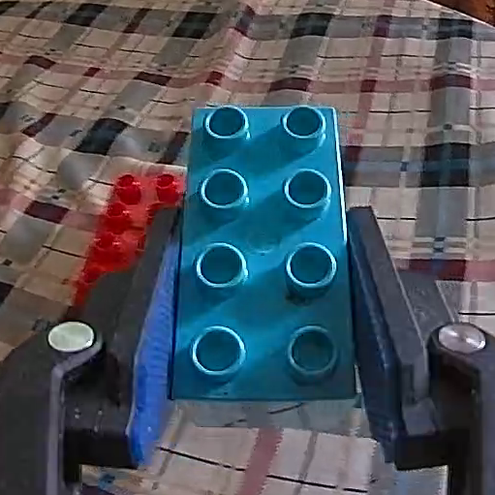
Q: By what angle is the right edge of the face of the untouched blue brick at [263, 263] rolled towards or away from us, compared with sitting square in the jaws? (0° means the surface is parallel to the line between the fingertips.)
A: 2 deg towards.
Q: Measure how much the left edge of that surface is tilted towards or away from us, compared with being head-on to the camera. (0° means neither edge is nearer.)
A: 2 deg away.
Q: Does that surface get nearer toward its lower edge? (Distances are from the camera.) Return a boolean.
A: True
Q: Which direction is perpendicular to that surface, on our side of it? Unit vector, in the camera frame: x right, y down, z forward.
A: (-0.05, -0.40, -0.91)
